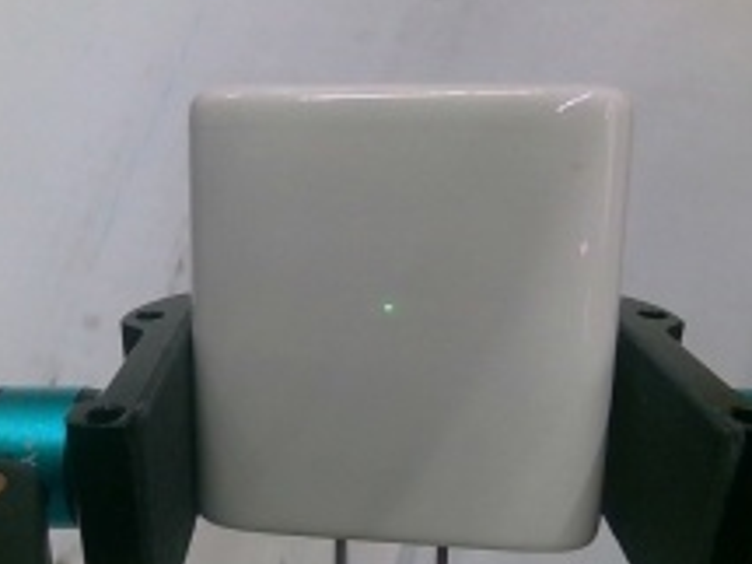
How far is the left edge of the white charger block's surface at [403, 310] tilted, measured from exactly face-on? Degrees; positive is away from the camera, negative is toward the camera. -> 2
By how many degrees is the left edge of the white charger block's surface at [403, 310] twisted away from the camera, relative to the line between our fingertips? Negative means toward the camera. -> 7
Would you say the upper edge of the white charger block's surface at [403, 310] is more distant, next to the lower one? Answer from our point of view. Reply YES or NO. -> NO
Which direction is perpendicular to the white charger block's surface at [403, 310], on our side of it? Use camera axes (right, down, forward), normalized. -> x=-0.06, y=0.11, z=-0.99
